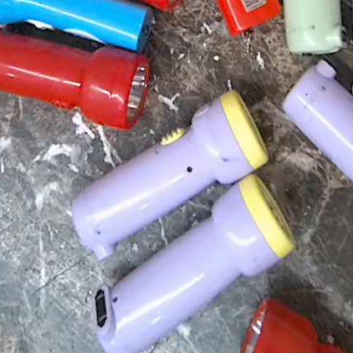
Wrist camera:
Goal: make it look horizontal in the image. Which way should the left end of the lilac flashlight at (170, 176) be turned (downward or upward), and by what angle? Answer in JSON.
{"turn": "up", "degrees": 31}
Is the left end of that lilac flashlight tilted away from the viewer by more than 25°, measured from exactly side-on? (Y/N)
N
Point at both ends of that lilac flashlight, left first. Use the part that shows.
(77, 233) and (255, 124)
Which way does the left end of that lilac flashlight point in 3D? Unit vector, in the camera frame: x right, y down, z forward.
[-0.86, 0.45, 0.24]
